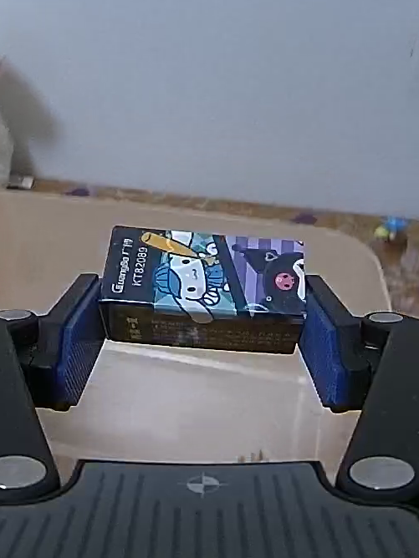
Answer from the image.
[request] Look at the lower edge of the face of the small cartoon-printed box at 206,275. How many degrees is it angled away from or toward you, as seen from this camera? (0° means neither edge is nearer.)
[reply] 42 degrees toward.
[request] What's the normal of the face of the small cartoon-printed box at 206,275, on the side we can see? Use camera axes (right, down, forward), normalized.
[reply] [0.06, -0.66, -0.75]
